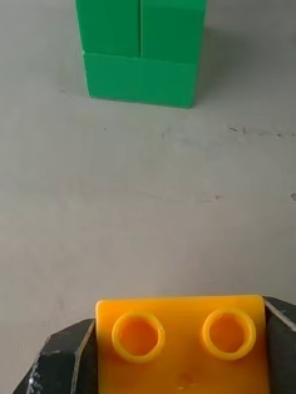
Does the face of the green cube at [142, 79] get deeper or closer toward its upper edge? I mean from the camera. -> Closer
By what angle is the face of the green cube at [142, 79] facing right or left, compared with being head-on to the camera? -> Left by 10°
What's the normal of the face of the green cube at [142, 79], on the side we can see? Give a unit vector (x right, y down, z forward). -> (-0.14, 0.73, -0.67)
